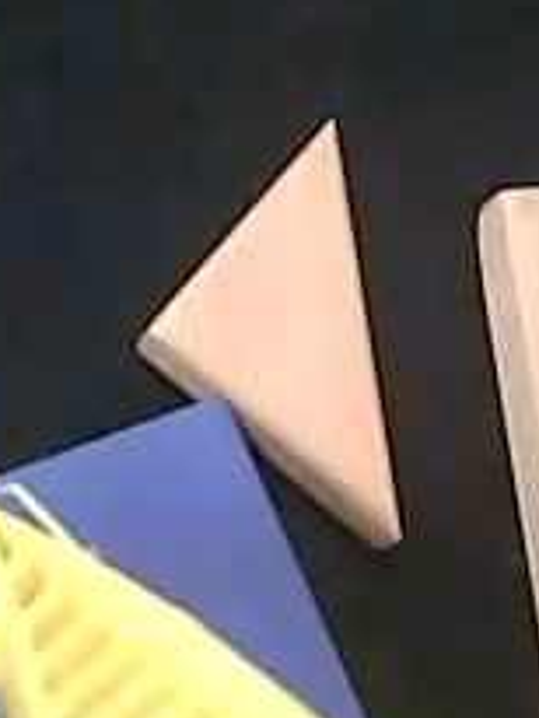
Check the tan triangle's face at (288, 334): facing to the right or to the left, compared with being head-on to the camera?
To the right.

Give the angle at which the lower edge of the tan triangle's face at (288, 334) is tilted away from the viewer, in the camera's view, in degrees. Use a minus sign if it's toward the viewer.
-18

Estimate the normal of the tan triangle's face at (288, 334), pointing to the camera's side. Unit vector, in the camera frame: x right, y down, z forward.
[0.27, -0.28, -0.92]

